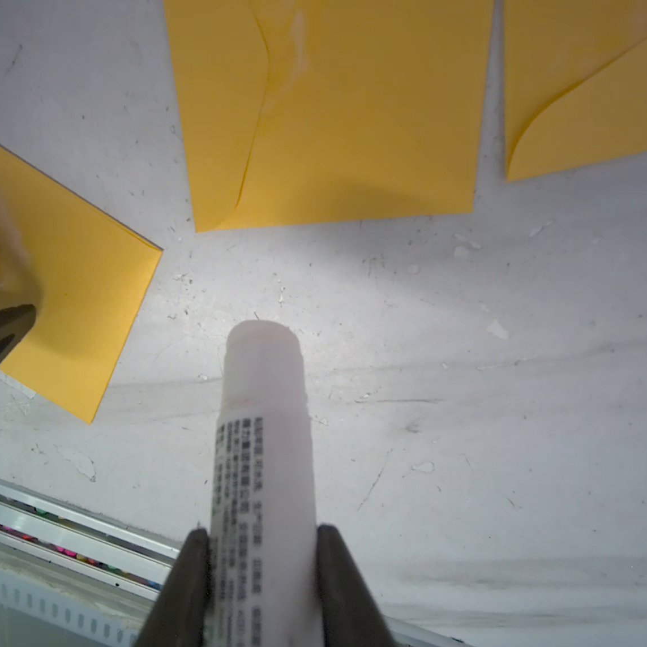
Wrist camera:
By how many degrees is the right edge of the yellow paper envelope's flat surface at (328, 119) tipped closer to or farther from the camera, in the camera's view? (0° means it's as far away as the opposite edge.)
1° closer
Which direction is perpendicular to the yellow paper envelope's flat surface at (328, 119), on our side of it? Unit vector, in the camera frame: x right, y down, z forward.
x=-0.02, y=0.38, z=-0.92
